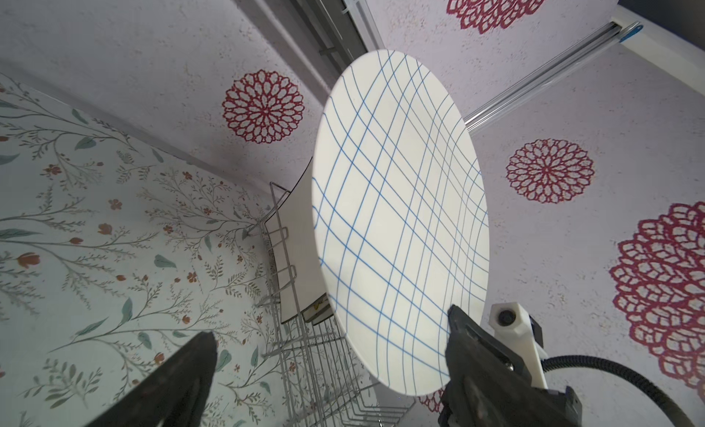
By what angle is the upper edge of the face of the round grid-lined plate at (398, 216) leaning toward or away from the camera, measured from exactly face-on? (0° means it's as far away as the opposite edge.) away from the camera by 7 degrees
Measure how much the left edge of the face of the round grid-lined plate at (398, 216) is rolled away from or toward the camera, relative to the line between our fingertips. toward the camera by 39 degrees
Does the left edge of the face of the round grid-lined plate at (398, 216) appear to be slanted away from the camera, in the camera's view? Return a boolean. false
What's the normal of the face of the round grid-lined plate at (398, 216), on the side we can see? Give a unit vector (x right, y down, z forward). (0.70, -0.08, -0.71)
